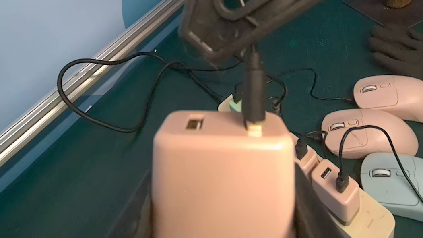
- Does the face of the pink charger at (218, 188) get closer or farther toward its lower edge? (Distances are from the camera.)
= farther
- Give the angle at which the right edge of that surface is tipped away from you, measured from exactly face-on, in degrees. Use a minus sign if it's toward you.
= -2
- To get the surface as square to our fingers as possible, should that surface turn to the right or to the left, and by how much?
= turn it right by 1 deg
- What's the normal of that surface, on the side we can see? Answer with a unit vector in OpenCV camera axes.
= [-0.05, 0.30, -0.95]
